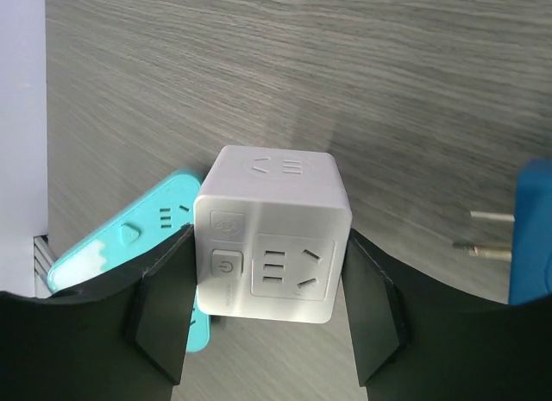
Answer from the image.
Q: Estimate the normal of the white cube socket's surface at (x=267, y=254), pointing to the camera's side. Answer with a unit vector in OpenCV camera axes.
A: x=-0.07, y=0.37, z=-0.93
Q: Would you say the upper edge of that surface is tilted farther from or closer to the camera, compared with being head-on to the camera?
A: closer
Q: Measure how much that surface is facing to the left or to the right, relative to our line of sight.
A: left by 6°
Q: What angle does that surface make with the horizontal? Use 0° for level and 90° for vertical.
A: 36°
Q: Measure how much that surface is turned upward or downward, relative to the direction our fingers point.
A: up by 29°
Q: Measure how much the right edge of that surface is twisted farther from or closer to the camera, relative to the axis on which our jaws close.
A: closer by 4°
